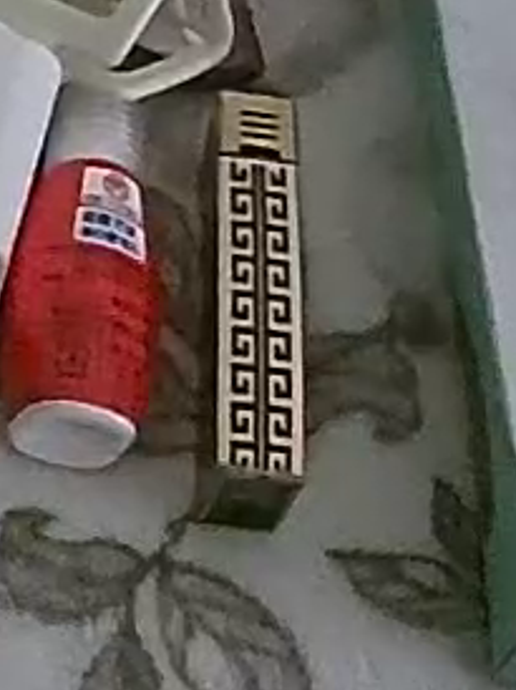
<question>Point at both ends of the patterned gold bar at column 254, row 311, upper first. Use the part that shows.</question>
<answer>column 249, row 94 and column 250, row 528</answer>
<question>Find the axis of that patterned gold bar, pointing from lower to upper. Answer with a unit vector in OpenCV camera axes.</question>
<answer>(0.00, -0.86, 0.51)</answer>
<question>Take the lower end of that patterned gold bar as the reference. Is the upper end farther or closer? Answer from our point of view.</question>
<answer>farther</answer>
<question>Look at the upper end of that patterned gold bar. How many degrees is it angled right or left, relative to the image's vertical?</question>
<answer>0 degrees</answer>
